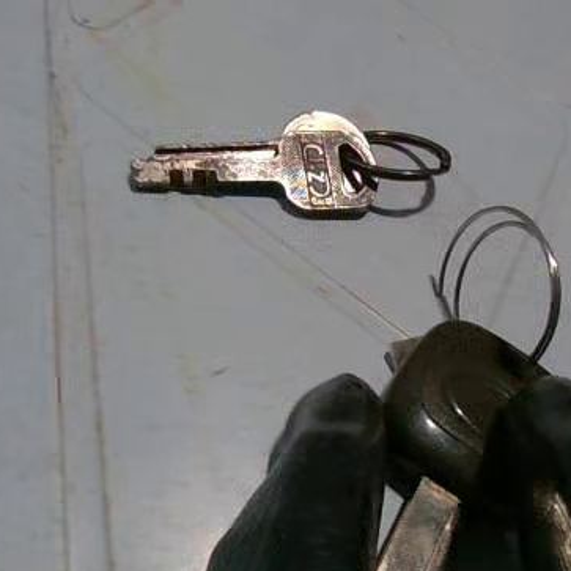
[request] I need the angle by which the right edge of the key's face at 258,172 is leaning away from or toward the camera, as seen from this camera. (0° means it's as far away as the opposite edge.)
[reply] away by 10 deg
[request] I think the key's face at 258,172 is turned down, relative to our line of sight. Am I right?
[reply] nope
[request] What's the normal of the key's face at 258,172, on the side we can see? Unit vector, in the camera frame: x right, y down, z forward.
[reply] [0.18, -0.40, -0.90]
